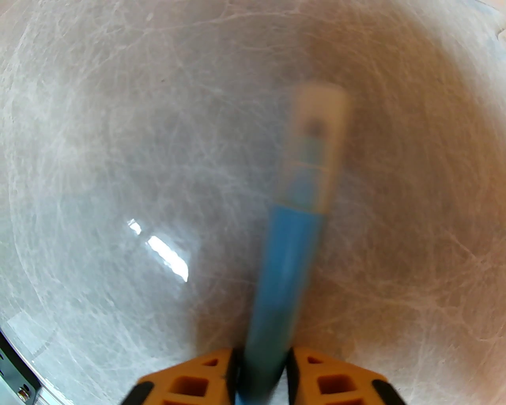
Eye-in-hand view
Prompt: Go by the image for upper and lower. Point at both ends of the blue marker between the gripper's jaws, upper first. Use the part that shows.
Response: (326,84) and (247,404)

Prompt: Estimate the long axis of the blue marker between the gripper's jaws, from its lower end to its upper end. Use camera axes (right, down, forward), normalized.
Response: (0.22, -0.98, -0.01)

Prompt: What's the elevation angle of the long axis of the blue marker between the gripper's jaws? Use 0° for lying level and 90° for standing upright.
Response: 5°

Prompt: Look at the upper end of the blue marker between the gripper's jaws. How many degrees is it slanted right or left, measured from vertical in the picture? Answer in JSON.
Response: {"direction": "right", "degrees": 14}

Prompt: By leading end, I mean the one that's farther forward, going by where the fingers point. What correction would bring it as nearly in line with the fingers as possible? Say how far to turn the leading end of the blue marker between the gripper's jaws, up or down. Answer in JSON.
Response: {"turn": "down", "degrees": 66}

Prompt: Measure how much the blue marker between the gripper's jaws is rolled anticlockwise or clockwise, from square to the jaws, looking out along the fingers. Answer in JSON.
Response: {"direction": "clockwise", "degrees": 14}

